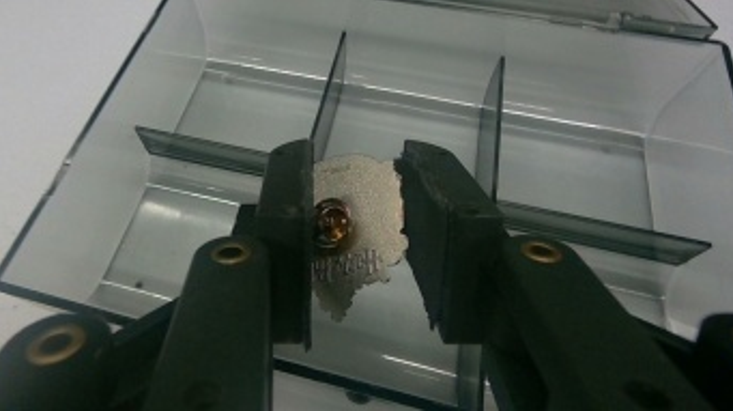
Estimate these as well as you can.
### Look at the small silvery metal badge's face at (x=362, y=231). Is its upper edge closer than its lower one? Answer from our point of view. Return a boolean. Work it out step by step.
Normal (right, down, forward): [0.08, -0.27, -0.96]
Result: false

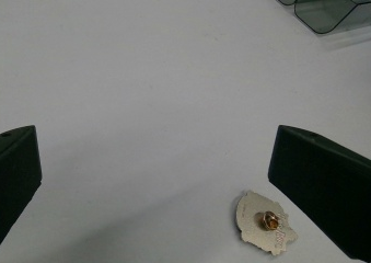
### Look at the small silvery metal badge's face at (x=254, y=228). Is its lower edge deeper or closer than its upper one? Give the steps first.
Normal (right, down, forward): [0.35, -0.50, -0.79]
Result: closer

